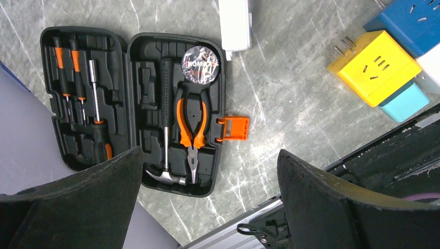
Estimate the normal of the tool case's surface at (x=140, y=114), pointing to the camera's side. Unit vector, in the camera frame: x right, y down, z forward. x=-0.21, y=0.32, z=-0.92
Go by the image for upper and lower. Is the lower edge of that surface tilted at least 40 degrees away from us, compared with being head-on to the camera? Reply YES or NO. NO
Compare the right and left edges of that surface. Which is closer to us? the right edge
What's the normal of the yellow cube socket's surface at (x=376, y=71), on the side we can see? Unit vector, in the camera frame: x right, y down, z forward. x=-0.20, y=0.30, z=-0.93
